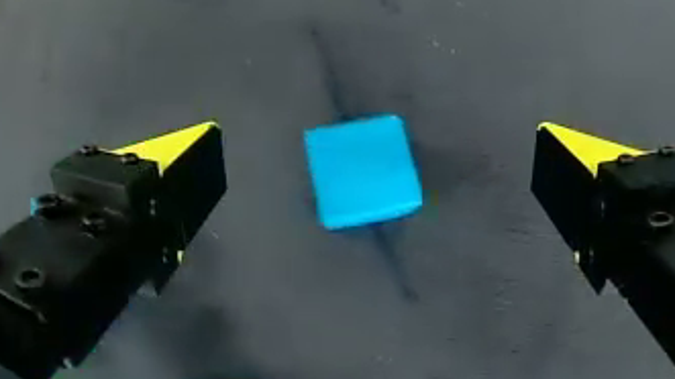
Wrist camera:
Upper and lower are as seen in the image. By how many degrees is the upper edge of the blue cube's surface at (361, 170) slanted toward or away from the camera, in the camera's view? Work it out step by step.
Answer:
Normal (right, down, forward): x=-0.01, y=-0.13, z=-0.99
Result: 10 deg away
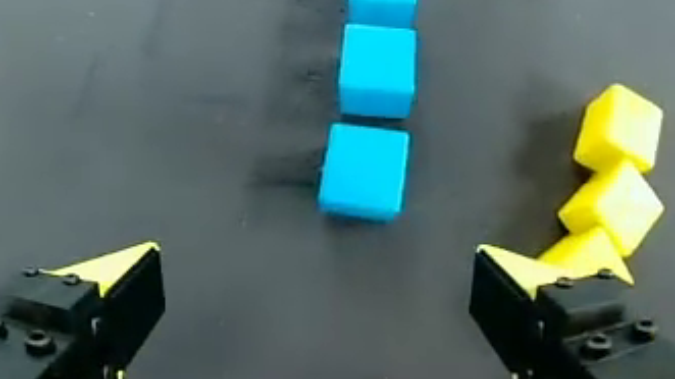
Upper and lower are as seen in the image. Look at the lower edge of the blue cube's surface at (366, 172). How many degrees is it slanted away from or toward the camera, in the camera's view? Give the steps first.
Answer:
Normal (right, down, forward): x=-0.04, y=-0.20, z=-0.98
Result: 14 deg toward
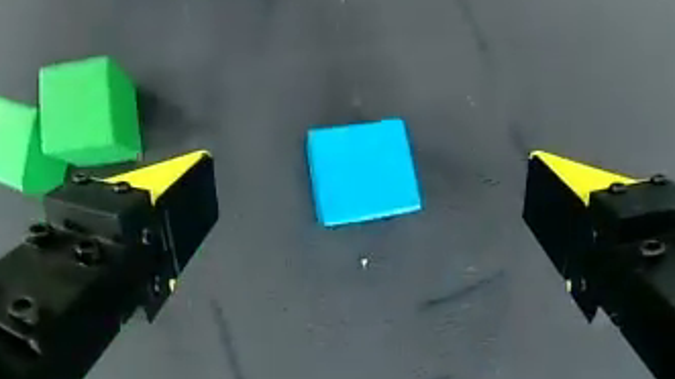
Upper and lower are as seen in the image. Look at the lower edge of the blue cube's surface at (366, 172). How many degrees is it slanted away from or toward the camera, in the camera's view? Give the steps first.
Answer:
Normal (right, down, forward): x=0.04, y=-0.05, z=-1.00
Result: 5 deg toward
